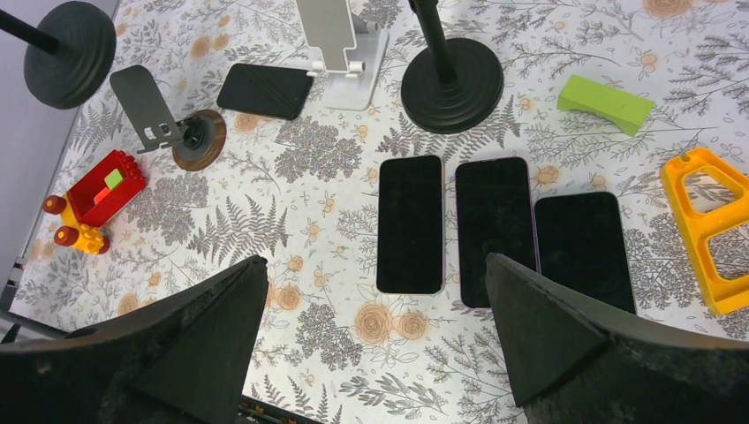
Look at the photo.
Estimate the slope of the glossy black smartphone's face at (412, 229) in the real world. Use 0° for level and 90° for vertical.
2°

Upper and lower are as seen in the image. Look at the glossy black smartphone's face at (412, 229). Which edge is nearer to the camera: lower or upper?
Lower

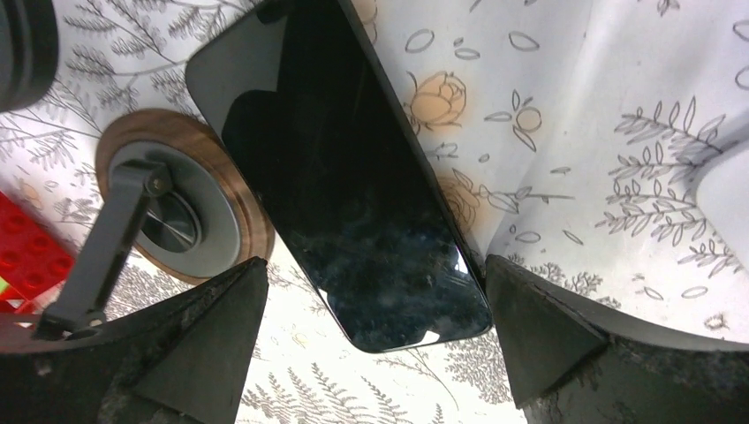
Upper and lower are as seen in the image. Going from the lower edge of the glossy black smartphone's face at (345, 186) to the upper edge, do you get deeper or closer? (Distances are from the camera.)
Closer

